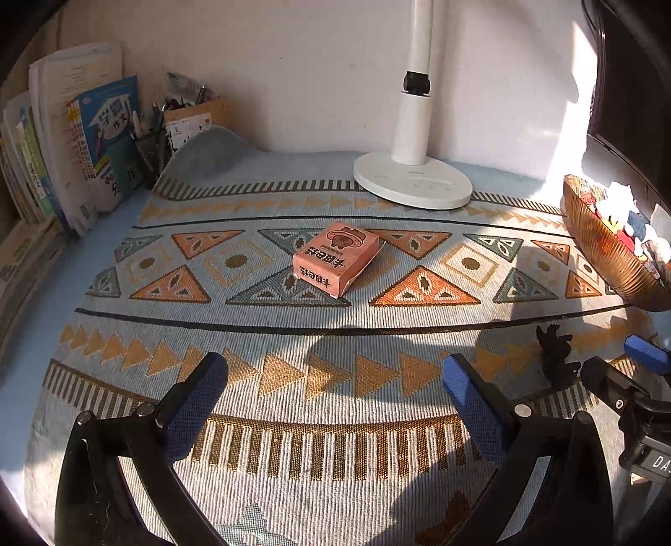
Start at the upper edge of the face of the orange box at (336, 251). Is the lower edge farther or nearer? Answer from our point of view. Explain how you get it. Normal (right, down, forward): [0.00, -0.71, -0.71]
Result: Nearer.
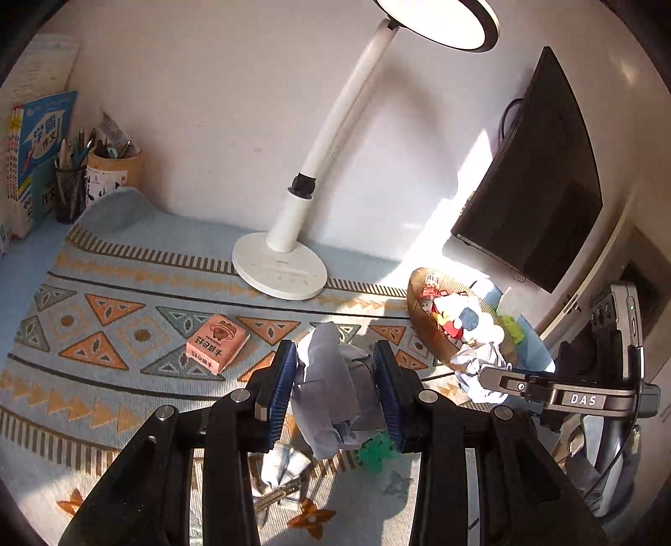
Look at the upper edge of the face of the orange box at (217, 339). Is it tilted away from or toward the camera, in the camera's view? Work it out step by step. Normal (right, down, forward): [0.42, -0.76, -0.49]
Result: Away from the camera.
